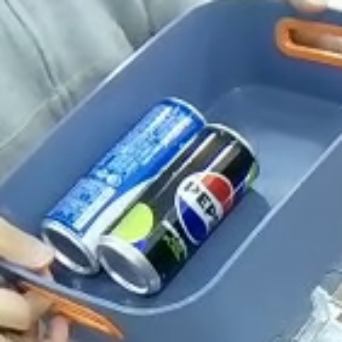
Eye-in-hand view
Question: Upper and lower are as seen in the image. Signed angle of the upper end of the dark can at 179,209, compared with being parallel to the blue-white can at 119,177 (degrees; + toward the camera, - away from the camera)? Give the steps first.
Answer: Ends: upper 246,141; lower 115,280
Axis, lower to upper (right, down, forward): (0.61, -0.62, 0.49)
Other ends: upper 193,106; lower 48,251
Other axis, lower to upper: (0.62, -0.64, 0.45)
Result: -3

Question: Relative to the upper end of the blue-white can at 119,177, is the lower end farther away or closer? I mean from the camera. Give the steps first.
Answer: Ends: lower 48,251; upper 193,106
Axis, upper to lower (right, down, forward): (-0.62, 0.64, -0.45)
Result: closer

